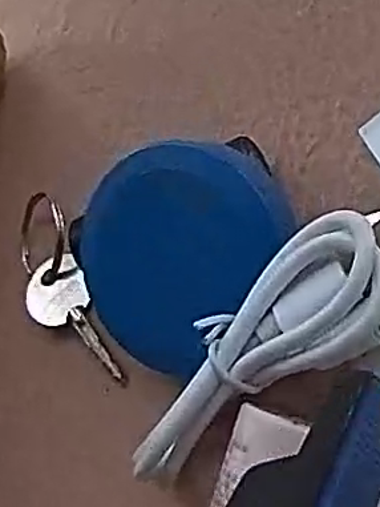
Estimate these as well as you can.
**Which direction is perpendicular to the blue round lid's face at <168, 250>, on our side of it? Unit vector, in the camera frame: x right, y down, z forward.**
(-0.46, 0.12, -0.88)

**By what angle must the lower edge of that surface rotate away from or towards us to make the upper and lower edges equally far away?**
Turn it 8° towards us

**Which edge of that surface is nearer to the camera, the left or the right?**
The right edge

